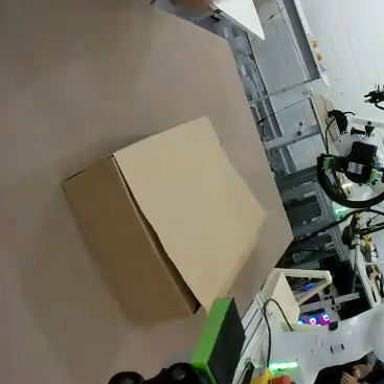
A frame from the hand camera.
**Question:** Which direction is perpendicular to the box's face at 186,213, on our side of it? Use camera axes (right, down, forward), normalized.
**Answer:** [0.81, -0.32, -0.49]

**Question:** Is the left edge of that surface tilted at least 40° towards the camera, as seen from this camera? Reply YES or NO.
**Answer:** YES

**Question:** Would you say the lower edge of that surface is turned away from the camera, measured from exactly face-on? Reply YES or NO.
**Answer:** NO

